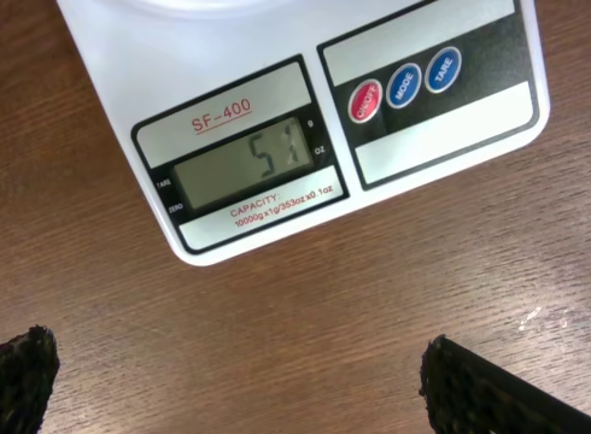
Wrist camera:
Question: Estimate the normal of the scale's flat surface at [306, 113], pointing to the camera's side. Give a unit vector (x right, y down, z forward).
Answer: [0.11, 0.27, -0.96]

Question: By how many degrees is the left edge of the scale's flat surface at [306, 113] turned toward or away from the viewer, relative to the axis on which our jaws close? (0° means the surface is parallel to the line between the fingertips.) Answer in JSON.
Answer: {"direction": "away", "degrees": 1}

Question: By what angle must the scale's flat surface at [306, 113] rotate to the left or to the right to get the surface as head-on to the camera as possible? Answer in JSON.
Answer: {"turn": "left", "degrees": 8}

